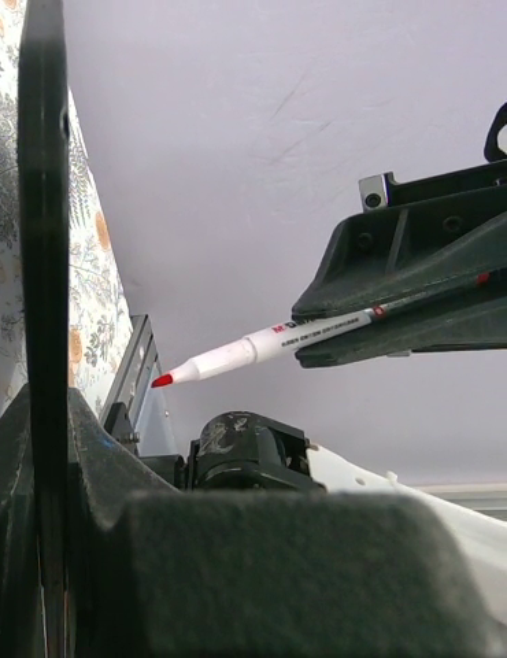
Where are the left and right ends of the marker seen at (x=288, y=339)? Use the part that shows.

(x=150, y=381) and (x=455, y=288)

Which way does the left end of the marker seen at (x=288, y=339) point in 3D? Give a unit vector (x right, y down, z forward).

(-0.87, 0.27, -0.41)

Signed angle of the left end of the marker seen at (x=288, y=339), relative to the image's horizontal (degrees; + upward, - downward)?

-17

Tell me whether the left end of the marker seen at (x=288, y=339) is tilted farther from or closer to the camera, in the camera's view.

closer

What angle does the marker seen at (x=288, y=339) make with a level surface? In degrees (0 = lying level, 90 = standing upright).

63 degrees

